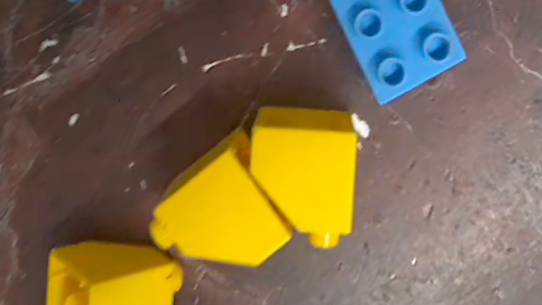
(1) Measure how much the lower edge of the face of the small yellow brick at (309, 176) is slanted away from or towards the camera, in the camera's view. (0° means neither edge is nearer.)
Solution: 16° away from the camera
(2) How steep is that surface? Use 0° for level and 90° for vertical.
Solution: 1°
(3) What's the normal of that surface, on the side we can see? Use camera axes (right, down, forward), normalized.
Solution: x=-0.04, y=0.24, z=-0.97
